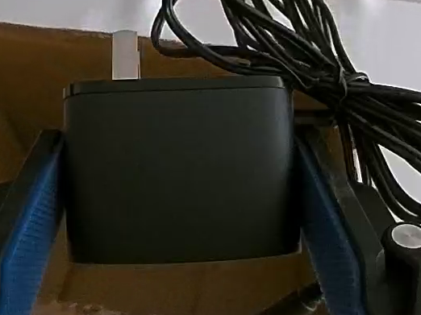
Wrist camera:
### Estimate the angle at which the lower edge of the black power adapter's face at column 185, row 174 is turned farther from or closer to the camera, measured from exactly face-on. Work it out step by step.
Normal (right, down, forward): (0.07, 0.03, -1.00)
Result: farther by 3 deg

